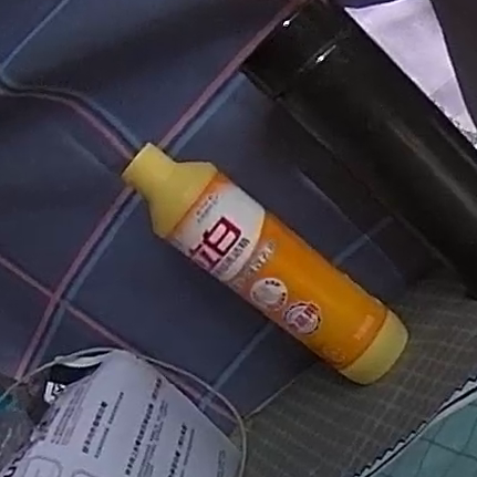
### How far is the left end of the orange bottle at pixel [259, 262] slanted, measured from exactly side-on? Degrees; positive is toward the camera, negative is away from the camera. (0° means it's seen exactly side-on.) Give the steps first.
Ends: left [131, 161]; right [392, 366]
Axis, right to left (right, down, forward): [-0.78, -0.62, -0.09]
Result: 8

